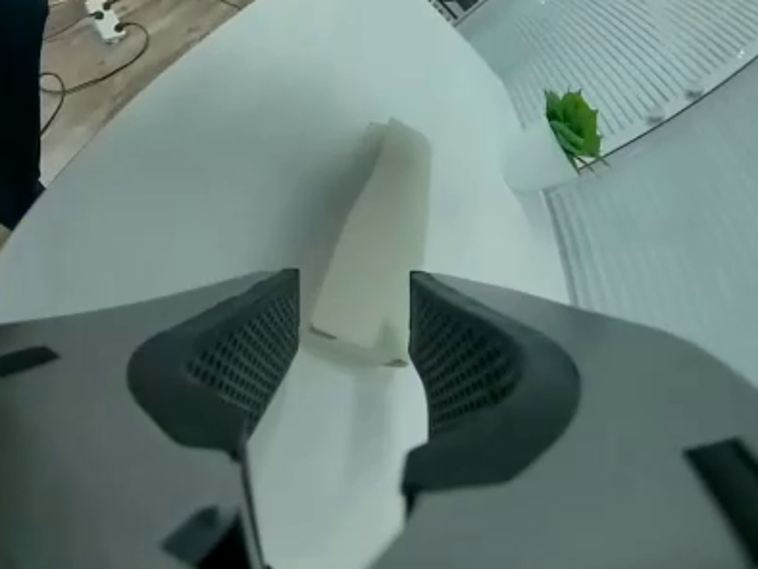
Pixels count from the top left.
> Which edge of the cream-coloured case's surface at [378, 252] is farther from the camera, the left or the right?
right
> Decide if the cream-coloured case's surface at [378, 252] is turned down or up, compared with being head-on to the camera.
up
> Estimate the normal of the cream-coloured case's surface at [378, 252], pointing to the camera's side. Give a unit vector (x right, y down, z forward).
(0.55, -0.18, -0.81)
